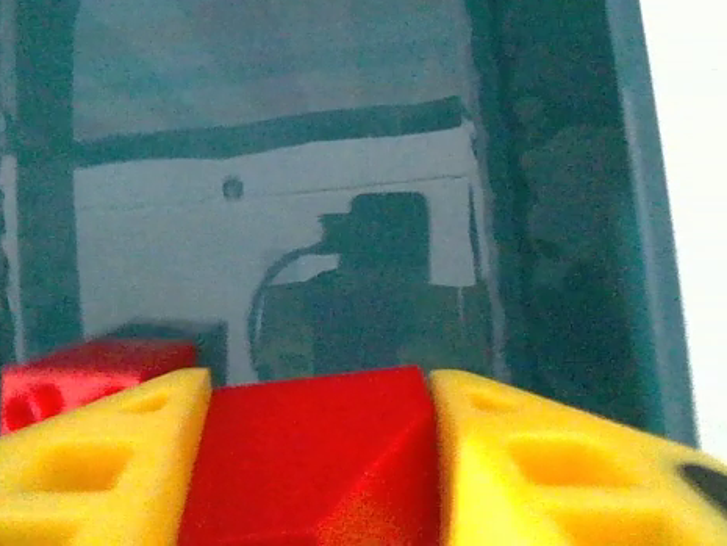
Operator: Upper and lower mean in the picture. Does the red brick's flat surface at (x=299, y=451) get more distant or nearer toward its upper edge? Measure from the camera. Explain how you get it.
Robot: Normal (right, down, forward): (-0.10, -0.95, -0.28)
Result: more distant
